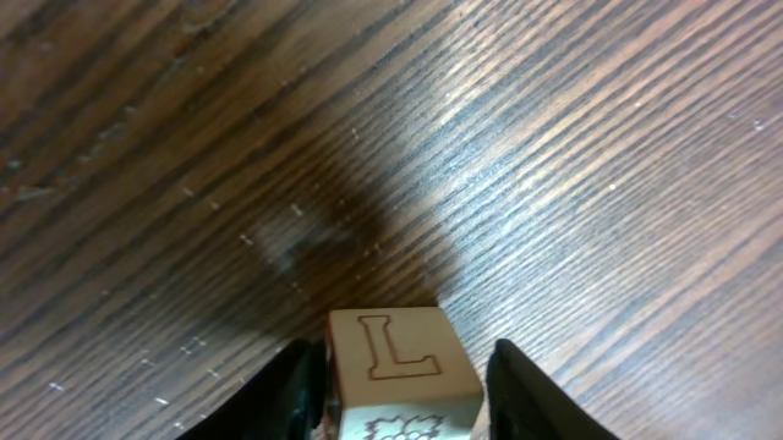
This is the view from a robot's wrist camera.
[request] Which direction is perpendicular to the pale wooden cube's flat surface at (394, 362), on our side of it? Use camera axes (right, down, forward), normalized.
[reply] (0.14, -0.91, -0.39)
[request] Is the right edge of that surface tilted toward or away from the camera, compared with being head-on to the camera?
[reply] Away from the camera.
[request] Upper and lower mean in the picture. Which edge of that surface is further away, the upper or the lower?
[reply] The upper edge.
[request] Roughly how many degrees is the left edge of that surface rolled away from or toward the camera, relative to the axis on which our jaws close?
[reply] Toward the camera by 7°.
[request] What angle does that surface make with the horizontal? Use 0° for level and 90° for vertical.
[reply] 86°.
